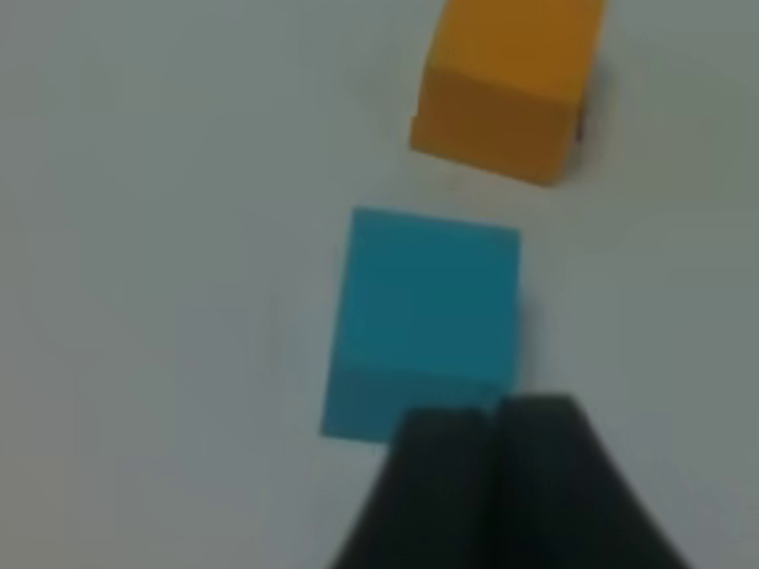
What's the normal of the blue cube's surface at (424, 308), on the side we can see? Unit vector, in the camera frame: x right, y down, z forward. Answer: x=0.11, y=-0.49, z=-0.86
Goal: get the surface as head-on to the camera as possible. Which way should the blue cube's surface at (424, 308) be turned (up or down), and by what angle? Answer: turn it 29 degrees down
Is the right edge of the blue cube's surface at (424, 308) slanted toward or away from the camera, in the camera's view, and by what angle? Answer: 8 degrees away from the camera
